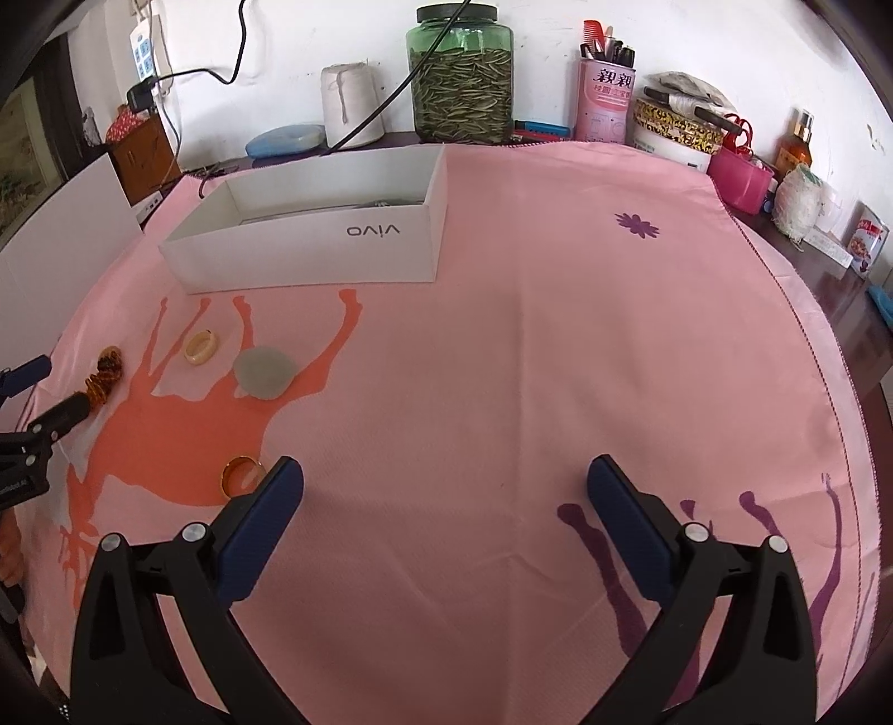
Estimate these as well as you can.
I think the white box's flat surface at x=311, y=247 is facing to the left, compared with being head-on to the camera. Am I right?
Yes
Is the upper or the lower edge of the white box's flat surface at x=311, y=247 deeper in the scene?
The lower edge
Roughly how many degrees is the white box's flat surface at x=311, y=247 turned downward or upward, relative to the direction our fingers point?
Downward by 39 degrees
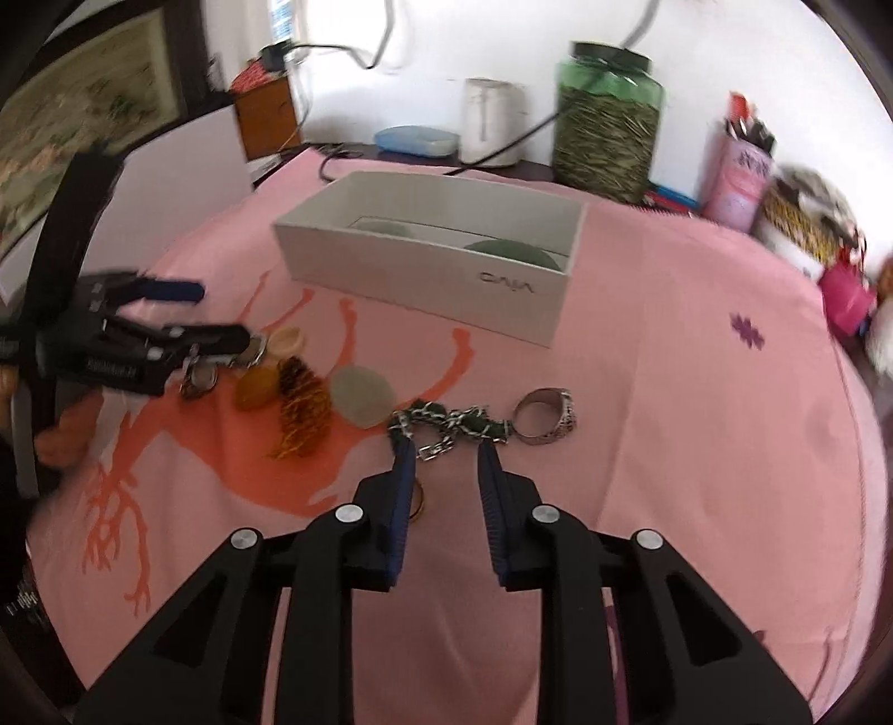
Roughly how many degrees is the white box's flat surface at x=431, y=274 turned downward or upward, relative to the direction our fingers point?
Downward by 36 degrees
